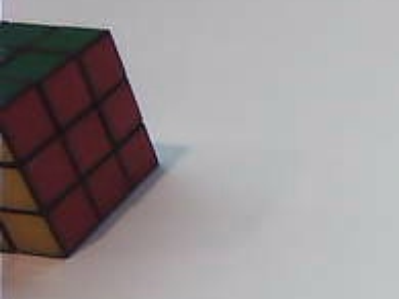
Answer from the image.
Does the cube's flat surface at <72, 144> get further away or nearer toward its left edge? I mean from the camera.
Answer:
Nearer
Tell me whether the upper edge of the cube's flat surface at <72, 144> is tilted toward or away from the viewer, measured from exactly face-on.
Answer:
Toward
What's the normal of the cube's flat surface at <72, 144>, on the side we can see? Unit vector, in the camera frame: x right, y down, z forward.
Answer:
[0.83, 0.10, -0.55]
